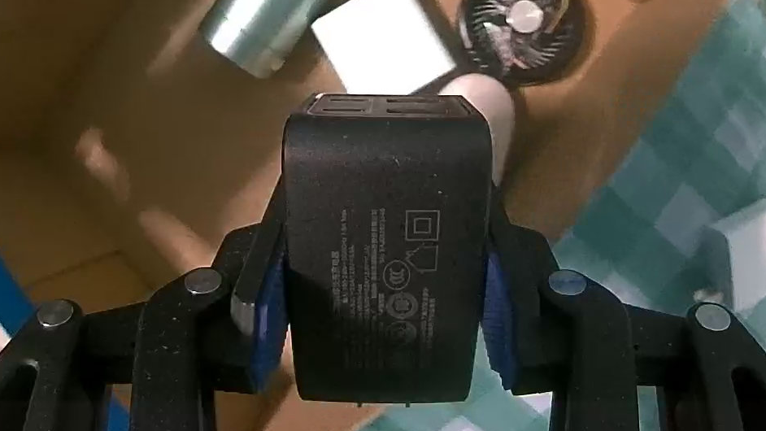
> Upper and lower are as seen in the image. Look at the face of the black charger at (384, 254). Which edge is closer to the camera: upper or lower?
the upper edge
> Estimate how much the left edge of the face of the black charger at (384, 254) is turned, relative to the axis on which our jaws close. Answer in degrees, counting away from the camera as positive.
1
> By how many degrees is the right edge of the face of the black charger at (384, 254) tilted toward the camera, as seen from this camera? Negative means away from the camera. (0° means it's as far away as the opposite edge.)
1
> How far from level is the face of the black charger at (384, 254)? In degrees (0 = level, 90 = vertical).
4 degrees
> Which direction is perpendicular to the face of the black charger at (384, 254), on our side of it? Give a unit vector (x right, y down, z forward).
[-0.02, 0.21, -0.98]
